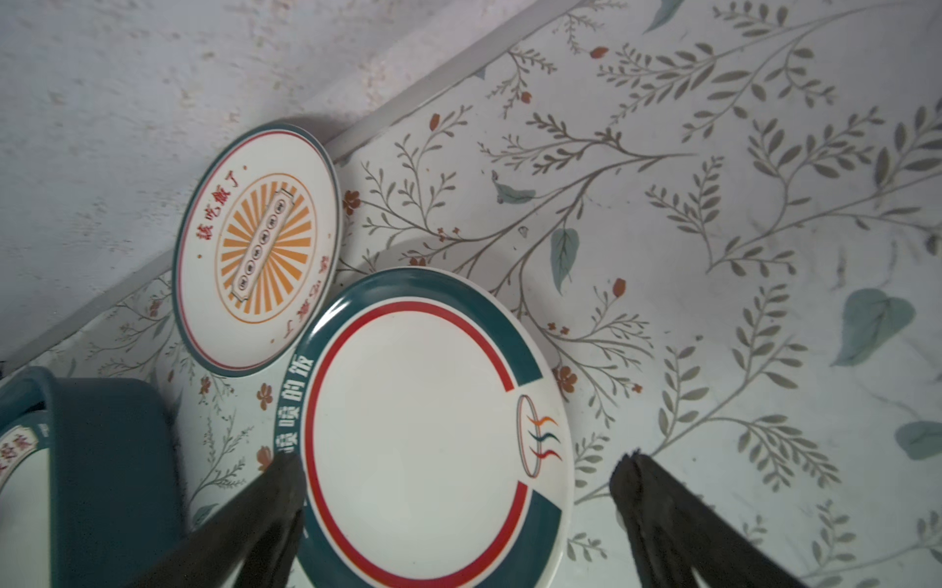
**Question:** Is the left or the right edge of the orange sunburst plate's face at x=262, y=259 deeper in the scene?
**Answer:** Left.

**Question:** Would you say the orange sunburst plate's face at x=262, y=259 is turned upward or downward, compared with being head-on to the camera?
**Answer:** Up.

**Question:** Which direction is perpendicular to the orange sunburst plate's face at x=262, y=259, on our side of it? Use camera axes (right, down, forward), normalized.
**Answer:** [-0.36, -0.14, -0.92]

